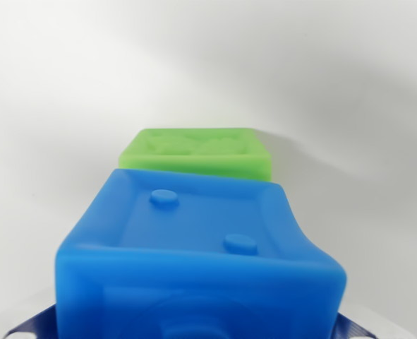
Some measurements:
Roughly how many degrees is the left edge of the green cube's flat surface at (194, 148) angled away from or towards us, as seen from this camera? away by 1°
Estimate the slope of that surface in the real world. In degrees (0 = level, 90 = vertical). 89°
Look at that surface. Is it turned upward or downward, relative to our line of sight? up
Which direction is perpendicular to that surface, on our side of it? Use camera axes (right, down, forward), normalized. x=0.01, y=-0.95, z=-0.30
